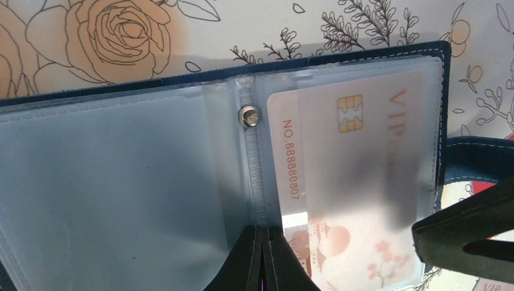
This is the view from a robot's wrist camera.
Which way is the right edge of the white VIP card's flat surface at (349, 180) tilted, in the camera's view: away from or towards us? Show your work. Normal (right, down, forward): (0.23, 0.25, -0.94)
Result: Away.
